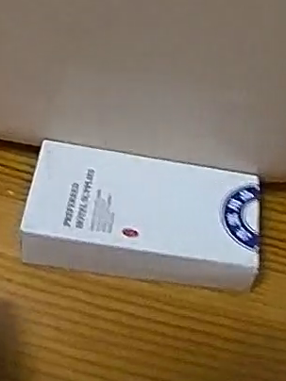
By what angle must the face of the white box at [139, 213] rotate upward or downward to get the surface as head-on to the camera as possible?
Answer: turn it down by 38 deg
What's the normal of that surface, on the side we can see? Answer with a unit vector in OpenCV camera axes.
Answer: (0.09, -0.64, -0.77)
